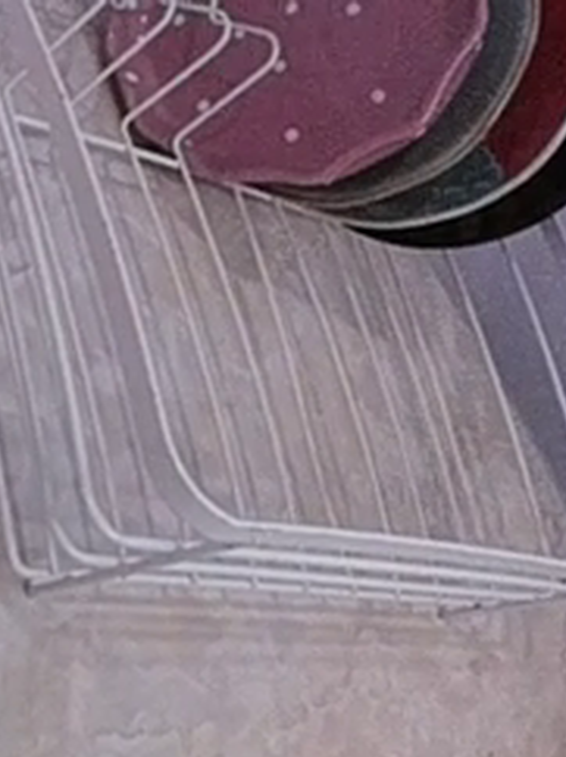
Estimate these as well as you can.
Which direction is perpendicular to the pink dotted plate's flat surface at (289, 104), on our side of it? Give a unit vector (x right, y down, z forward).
[-0.44, -0.24, -0.87]

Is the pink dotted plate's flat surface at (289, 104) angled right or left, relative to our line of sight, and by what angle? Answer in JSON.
{"direction": "left", "degrees": 29}

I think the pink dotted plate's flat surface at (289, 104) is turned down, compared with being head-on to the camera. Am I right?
Nope.

